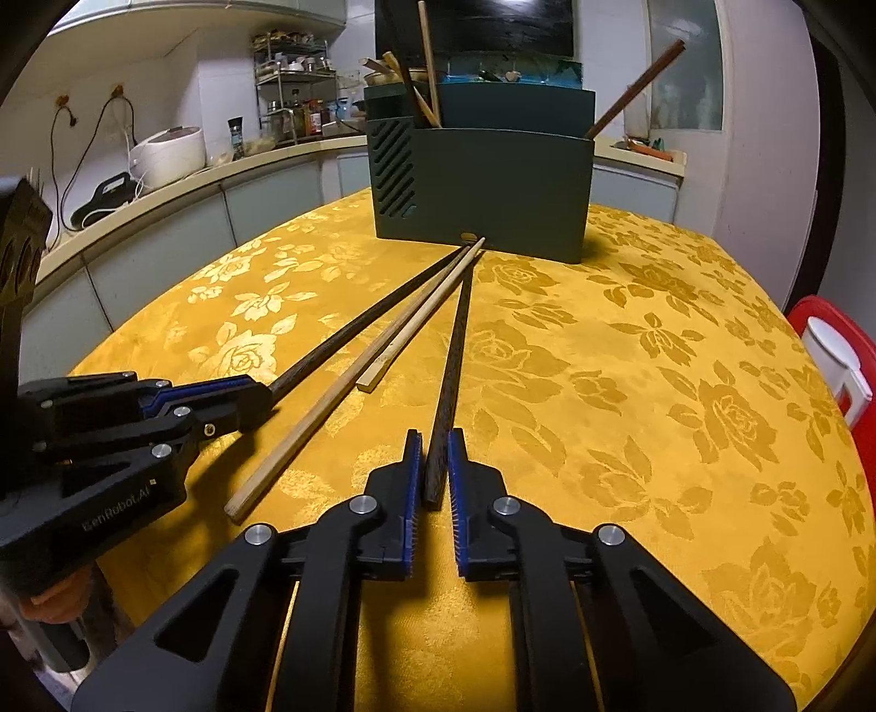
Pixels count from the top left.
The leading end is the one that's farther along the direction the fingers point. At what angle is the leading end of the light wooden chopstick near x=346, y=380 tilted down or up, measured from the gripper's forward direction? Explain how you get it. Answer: Ends: upper x=472, y=246; lower x=231, y=519
Axis, lower to upper (right, down, forward): (0.38, -0.57, 0.73)
Fingers: (-0.01, -0.25, 0.97)
Result: up by 24 deg
